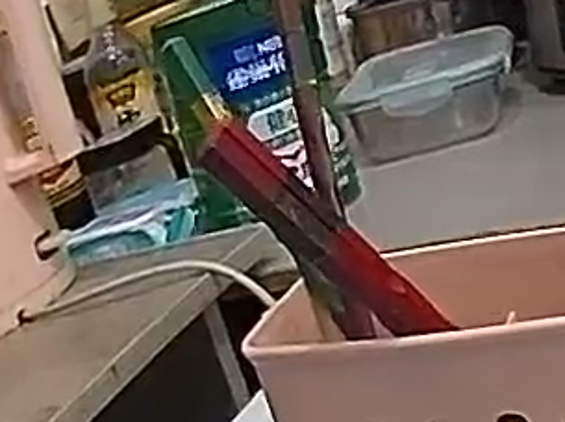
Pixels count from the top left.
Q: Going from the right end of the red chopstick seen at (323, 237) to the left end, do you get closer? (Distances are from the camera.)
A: Yes
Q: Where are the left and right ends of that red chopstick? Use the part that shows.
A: (207, 132) and (441, 342)
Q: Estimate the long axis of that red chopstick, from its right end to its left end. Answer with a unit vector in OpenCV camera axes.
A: [-0.72, -0.62, -0.30]
